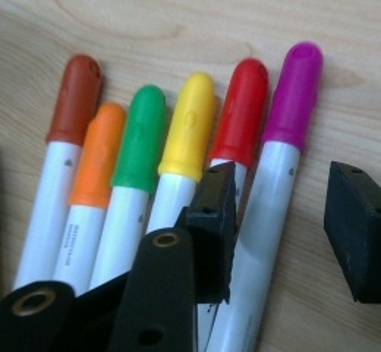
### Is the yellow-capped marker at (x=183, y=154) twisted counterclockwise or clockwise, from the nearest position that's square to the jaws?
Clockwise.

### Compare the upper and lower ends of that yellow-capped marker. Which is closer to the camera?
Lower.

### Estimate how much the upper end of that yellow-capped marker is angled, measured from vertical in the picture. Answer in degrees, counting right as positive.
16

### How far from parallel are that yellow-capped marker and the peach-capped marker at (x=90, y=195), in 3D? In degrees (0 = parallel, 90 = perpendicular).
8°.

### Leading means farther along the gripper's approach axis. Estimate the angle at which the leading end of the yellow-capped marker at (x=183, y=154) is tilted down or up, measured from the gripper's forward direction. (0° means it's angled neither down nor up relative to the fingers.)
60° up.

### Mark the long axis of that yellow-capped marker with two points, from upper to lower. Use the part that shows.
(x=207, y=74) and (x=160, y=234)

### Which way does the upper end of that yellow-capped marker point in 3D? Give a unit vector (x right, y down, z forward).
(0.26, -0.95, 0.16)

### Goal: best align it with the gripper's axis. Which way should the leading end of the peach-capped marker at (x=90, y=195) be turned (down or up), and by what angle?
Turn it 58° down.

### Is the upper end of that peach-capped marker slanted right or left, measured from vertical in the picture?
Right.

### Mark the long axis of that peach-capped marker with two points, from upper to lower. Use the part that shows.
(x=111, y=102) and (x=69, y=295)

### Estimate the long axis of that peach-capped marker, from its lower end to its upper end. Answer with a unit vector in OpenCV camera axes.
(0.14, -0.97, 0.22)

